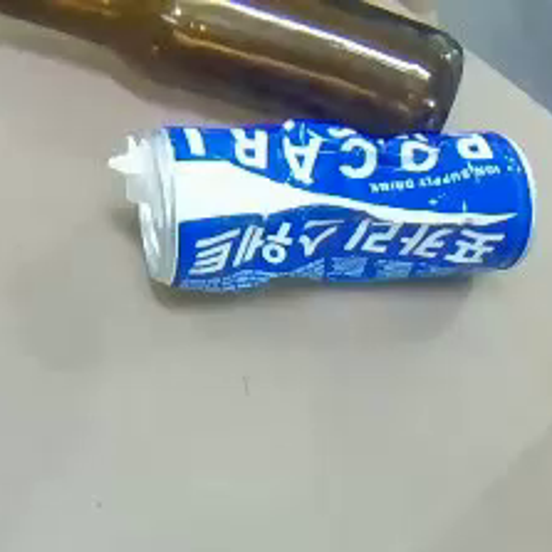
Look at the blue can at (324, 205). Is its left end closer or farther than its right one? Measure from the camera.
closer
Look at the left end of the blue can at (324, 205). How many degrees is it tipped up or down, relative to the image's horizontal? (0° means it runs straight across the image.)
0 degrees
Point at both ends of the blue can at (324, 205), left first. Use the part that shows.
(115, 212) and (533, 213)
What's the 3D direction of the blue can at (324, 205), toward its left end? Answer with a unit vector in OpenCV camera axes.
(-0.95, 0.04, -0.31)
